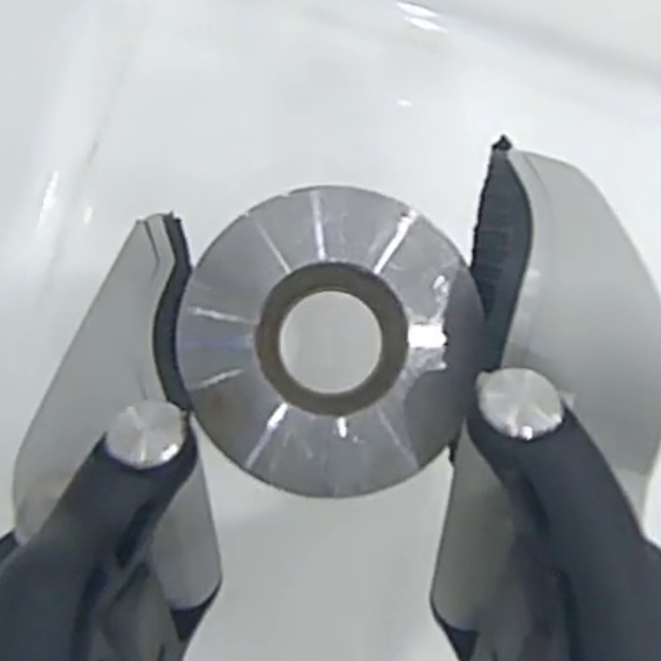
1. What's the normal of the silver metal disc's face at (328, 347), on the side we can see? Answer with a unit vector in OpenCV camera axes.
x=0.02, y=-0.05, z=-1.00
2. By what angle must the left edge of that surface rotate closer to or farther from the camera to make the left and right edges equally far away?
turn it farther from the camera by 1°
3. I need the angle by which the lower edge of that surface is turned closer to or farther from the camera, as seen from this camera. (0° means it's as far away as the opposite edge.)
closer to the camera by 2°
